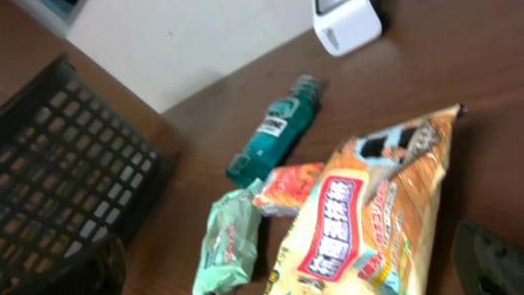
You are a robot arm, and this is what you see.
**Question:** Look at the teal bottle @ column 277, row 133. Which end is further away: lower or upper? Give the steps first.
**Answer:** Ends: upper column 318, row 82; lower column 237, row 184
Axis, lower to upper (right, down, forward): (0.61, -0.76, 0.24)
Result: The upper end.

